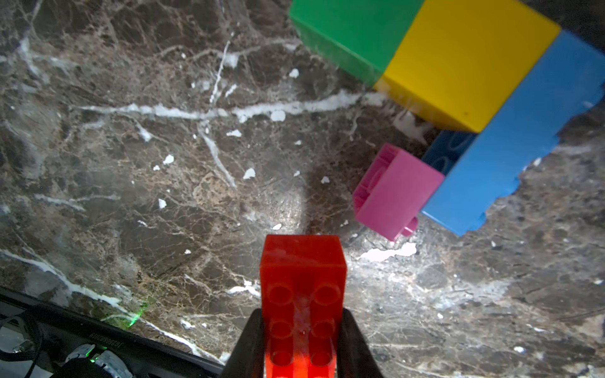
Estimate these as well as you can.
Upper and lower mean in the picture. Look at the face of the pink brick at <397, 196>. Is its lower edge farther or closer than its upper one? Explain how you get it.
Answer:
Normal (right, down, forward): [-0.18, 0.27, -0.95]
Result: Farther
